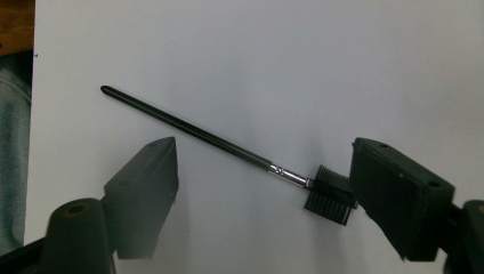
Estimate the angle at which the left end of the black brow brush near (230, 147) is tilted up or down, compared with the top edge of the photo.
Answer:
up by 25 degrees
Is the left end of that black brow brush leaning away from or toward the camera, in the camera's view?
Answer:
away
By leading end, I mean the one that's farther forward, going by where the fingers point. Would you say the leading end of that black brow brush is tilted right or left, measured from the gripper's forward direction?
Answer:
left
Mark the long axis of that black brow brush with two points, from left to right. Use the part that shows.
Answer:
(101, 87) and (356, 207)
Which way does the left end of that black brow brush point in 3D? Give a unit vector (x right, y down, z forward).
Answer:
[-0.90, -0.41, 0.14]
